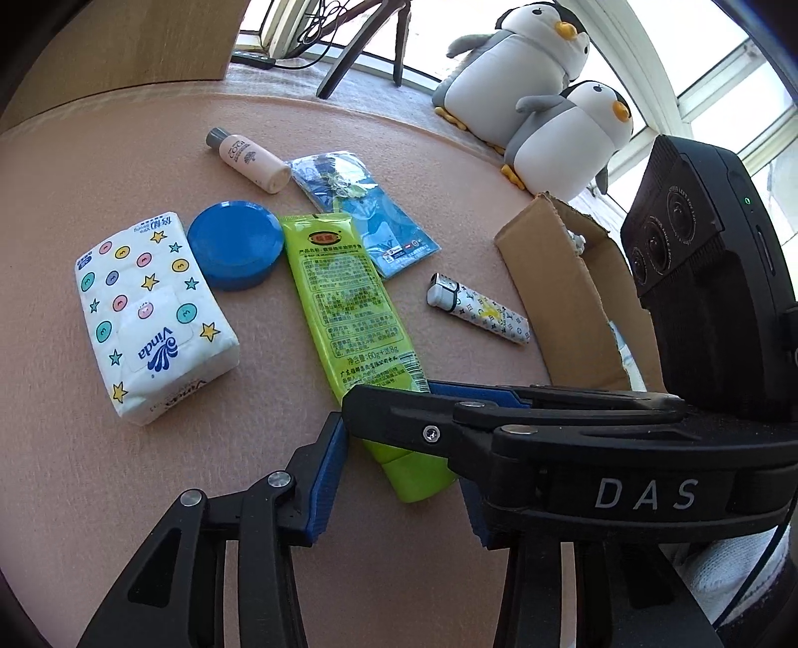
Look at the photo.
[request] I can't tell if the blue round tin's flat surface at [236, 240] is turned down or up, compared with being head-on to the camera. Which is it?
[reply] up
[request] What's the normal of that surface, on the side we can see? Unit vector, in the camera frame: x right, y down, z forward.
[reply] (0.49, -0.38, -0.78)
